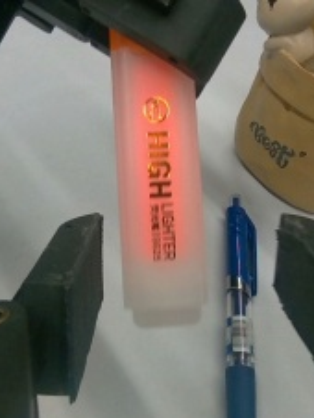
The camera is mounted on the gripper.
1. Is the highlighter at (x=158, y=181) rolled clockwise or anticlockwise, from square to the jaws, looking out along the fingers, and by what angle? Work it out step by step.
Ends: upper (x=145, y=29); lower (x=170, y=324)
Axis, lower to upper (right, down, forward): x=-0.09, y=-0.99, z=-0.11
Fingers: x=-0.01, y=-0.28, z=0.96
Result: anticlockwise by 6°
